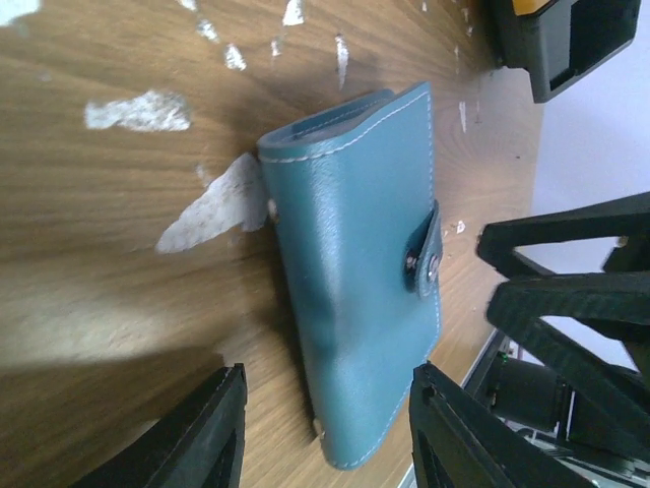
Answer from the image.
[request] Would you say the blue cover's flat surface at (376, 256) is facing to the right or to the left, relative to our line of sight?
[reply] right
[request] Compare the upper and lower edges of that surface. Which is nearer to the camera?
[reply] upper
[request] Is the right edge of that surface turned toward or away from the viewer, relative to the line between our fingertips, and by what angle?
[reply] away by 56 deg
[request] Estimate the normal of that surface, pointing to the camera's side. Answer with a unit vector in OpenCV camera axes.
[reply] x=0.83, y=0.16, z=-0.54
